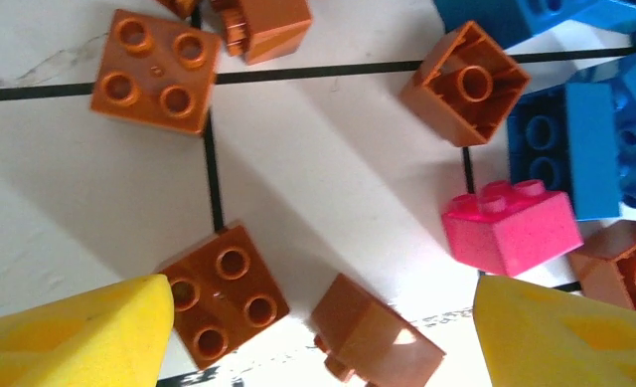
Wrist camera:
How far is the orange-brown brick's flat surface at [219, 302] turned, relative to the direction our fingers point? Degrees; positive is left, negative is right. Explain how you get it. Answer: Normal (right, down, forward): [0.24, -0.01, -0.97]
Fingers: [0.00, -0.54, 0.84]
Result: -16
